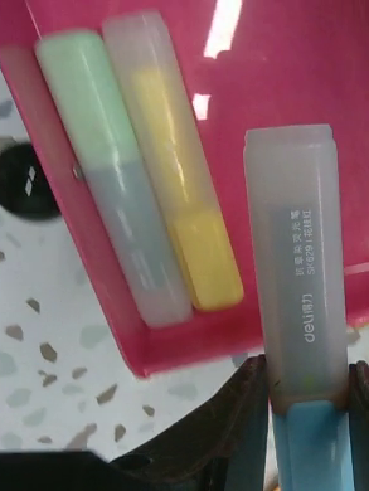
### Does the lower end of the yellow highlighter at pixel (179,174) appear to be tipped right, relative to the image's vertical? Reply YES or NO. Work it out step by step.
Ends: lower (220,309); upper (132,14)
Result: YES

